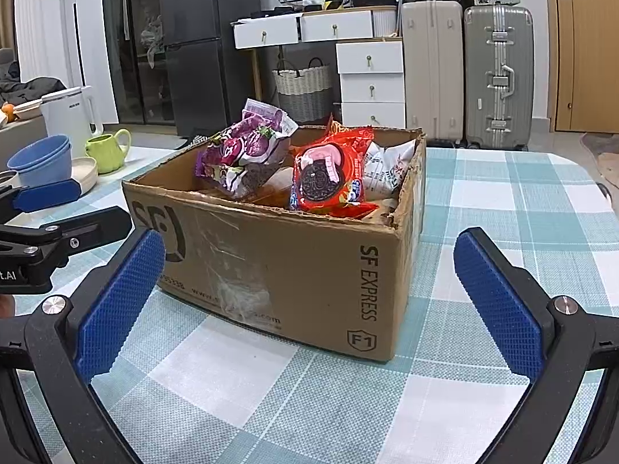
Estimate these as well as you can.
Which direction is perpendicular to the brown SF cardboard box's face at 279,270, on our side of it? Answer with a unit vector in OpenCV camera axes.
x=-0.41, y=0.54, z=-0.74
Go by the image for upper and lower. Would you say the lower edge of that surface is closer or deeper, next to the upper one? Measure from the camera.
deeper
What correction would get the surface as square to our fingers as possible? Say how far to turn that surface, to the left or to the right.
turn it right by 24°
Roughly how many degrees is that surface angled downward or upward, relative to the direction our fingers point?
down by 5°
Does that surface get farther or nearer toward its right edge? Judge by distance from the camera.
nearer
